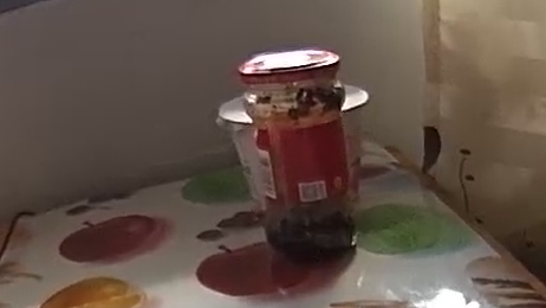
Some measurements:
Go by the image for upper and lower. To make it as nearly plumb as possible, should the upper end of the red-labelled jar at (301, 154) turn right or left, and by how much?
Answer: 0 degrees
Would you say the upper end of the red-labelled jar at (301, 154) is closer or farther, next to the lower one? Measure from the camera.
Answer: Closer
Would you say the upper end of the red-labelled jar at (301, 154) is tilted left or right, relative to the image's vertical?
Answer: Left
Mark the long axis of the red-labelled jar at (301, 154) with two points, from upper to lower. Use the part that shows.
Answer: (285, 50) and (315, 259)
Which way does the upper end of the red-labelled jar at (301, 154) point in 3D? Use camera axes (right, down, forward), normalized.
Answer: x=-0.14, y=-0.94, z=-0.30
